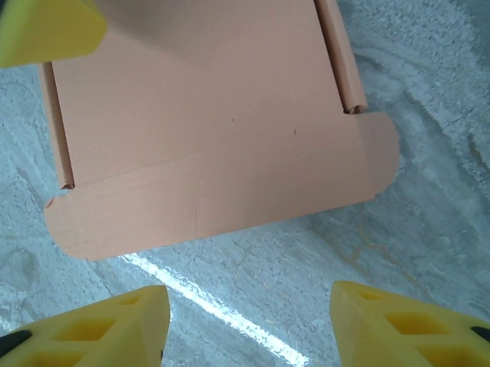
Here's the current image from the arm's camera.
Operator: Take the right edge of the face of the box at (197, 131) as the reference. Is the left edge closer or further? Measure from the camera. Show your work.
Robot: Normal (right, down, forward): (-0.18, -0.02, -0.98)
Result: further
